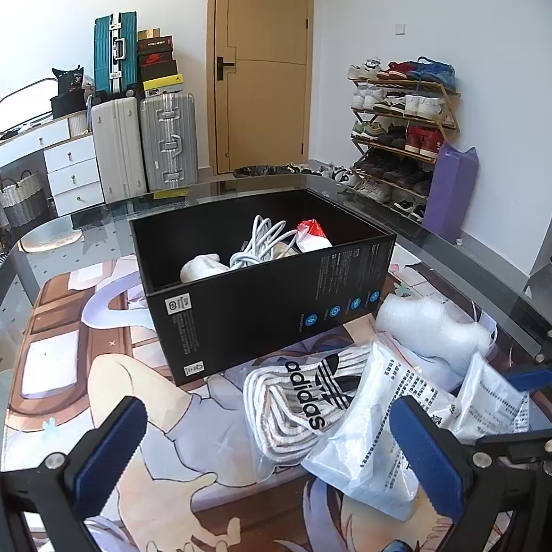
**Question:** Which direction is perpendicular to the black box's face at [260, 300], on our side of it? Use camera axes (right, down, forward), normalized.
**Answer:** (0.49, 0.48, -0.73)

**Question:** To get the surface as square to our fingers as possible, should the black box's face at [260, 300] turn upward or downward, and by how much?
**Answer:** Turn it up by 25 degrees.

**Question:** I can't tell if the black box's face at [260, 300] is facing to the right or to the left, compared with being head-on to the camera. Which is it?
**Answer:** Right.

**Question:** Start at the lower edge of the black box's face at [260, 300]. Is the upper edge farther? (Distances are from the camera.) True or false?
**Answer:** False.

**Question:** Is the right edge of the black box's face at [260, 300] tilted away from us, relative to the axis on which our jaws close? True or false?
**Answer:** True.

